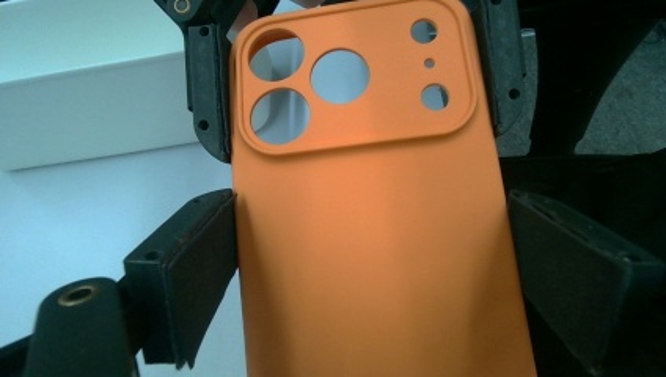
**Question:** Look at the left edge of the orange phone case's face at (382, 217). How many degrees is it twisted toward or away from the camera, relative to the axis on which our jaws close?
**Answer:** away by 6 degrees

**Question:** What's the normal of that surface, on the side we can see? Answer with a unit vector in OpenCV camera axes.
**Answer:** [-0.11, -0.11, -0.99]

